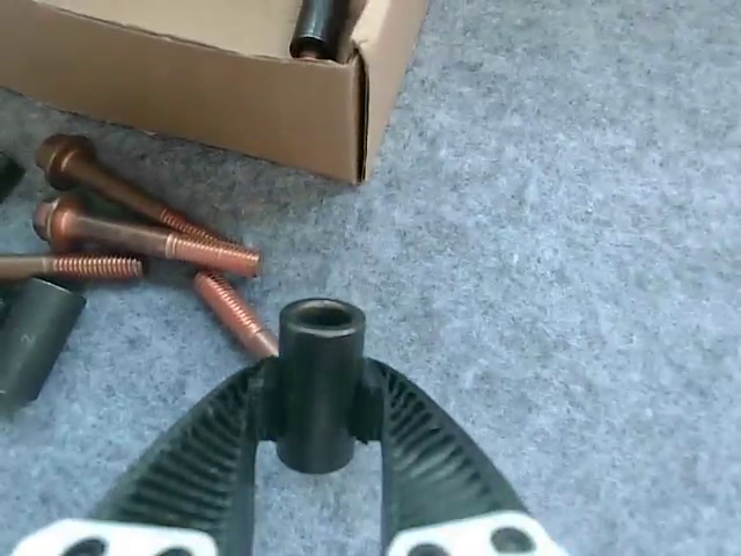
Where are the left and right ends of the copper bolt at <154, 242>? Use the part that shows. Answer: <33, 216> and <258, 263>
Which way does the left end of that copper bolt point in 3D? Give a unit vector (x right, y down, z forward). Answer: [-0.98, -0.20, 0.01]
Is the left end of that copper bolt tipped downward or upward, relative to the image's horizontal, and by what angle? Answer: up by 12°
